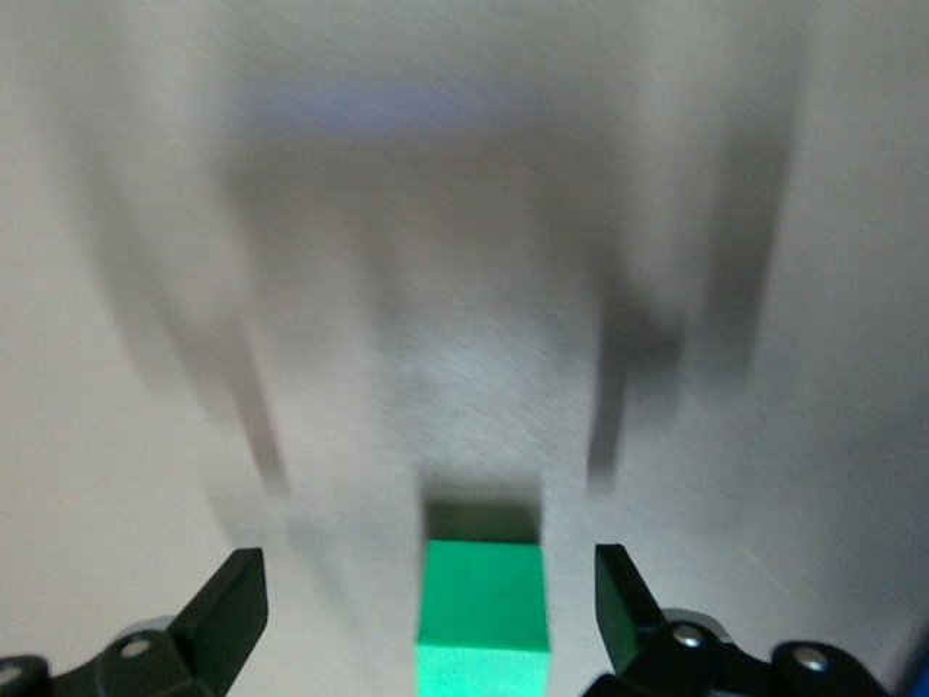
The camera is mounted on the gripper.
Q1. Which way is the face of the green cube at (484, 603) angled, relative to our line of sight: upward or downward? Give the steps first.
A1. Normal (right, down, forward): [0.04, -0.91, -0.41]
Result: upward

